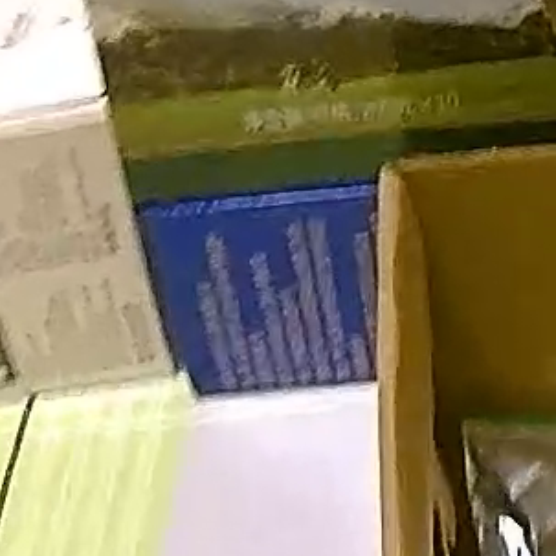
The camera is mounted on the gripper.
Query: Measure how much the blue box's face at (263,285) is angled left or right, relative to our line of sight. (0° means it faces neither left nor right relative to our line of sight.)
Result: 7 deg left
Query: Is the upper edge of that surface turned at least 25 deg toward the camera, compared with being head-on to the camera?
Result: yep
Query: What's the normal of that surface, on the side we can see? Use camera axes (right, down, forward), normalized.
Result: x=-0.09, y=0.60, z=-0.79
